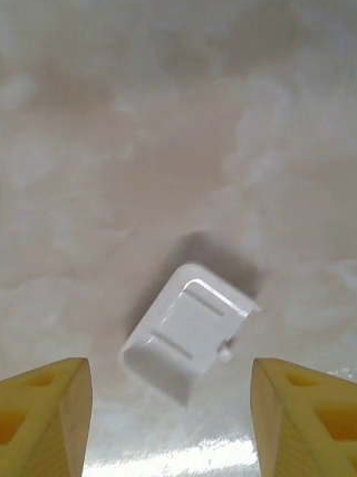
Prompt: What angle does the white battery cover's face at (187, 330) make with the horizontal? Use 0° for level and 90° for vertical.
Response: 0 degrees

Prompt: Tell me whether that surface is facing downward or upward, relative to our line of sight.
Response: Downward

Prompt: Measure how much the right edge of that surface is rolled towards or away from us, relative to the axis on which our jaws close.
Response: 5 degrees towards us

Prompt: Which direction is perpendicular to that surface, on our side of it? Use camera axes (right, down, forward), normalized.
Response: [-0.06, 0.15, -0.99]

